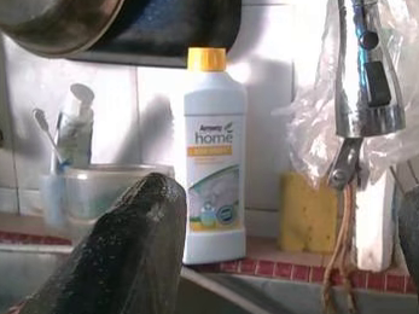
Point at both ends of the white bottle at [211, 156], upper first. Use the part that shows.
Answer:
[205, 48] and [218, 262]
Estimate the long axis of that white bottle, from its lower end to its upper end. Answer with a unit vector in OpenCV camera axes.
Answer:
[-0.06, -0.99, -0.16]
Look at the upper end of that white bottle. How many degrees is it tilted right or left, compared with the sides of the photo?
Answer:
3 degrees left.
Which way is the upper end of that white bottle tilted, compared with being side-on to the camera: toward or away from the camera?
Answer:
Toward the camera.
